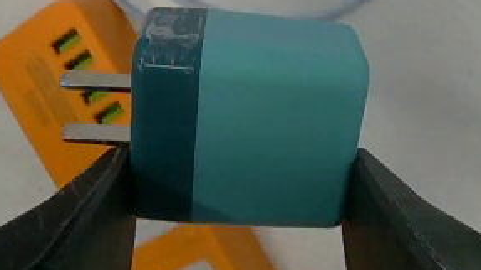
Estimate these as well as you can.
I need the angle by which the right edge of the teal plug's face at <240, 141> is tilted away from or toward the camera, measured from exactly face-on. Away by 2°.
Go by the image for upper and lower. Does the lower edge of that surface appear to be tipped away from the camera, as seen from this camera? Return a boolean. True
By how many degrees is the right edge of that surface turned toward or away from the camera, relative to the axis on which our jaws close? Away by 2°.
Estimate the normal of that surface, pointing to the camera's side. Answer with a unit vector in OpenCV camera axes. x=0.03, y=0.46, z=-0.89
